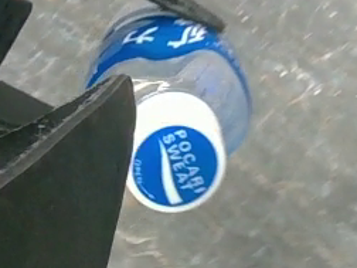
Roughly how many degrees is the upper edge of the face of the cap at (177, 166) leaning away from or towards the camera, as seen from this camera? towards the camera by 19°
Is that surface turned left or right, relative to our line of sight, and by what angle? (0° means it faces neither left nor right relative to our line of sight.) right by 2°
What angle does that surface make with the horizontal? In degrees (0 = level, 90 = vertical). 39°
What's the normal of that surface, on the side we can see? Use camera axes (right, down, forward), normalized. x=0.03, y=0.27, z=-0.96
